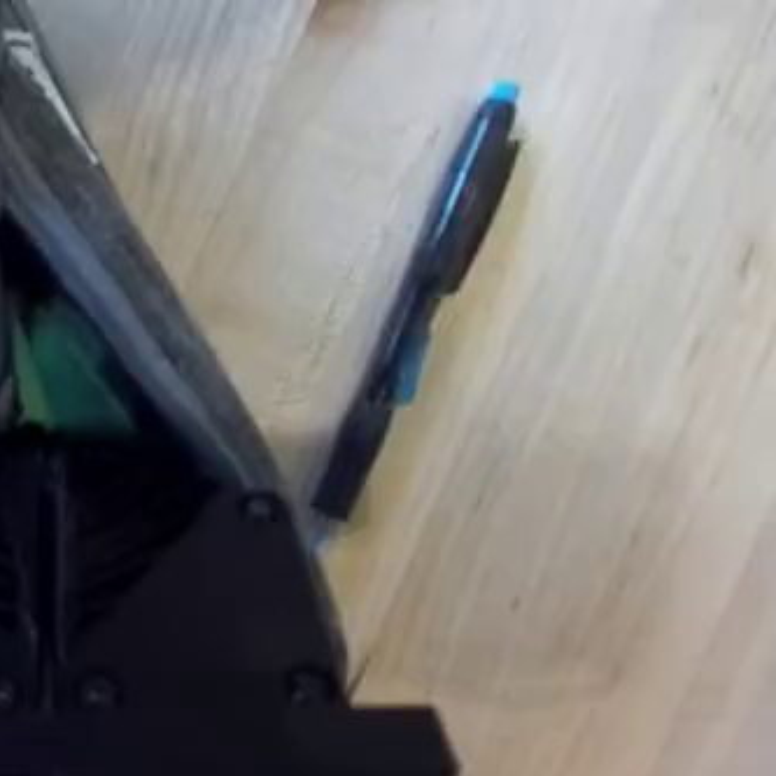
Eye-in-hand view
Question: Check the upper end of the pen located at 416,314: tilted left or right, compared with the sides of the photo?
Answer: Right.

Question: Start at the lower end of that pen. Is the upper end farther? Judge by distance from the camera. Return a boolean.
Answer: True

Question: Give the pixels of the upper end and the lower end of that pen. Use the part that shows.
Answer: 518,85 and 325,515

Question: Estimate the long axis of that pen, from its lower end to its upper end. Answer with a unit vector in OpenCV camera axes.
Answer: (0.38, -0.92, 0.14)

